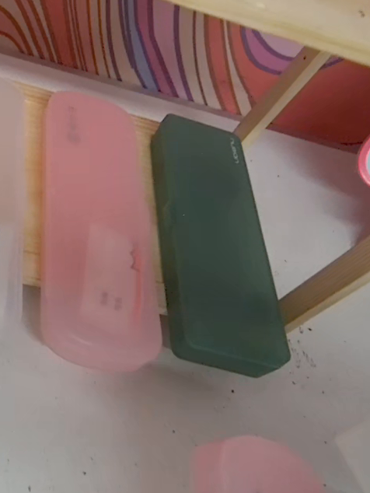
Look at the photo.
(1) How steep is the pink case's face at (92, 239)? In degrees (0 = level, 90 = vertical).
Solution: 4 deg.
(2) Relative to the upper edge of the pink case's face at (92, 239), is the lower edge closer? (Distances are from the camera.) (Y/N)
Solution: Y
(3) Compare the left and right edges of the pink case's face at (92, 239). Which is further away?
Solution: Right.
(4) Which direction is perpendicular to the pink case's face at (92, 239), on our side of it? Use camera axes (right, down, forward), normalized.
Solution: [0.49, -0.53, -0.69]
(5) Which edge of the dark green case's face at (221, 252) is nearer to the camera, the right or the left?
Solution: Left.
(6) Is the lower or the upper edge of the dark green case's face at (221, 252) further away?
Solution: Upper.
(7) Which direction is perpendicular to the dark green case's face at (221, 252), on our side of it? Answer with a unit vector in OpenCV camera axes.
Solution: [0.48, -0.55, -0.69]
